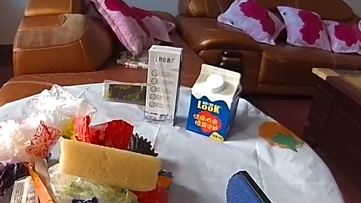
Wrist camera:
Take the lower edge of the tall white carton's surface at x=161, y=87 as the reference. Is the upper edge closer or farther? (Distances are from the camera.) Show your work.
Normal (right, down, forward): [-0.09, 0.37, -0.93]
Result: Closer
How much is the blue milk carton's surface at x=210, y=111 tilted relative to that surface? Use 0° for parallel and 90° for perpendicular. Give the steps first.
Normal (right, down, forward): [-0.38, 0.31, -0.87]
Other normal: [-0.09, 0.37, -0.93]
Result: 17 deg
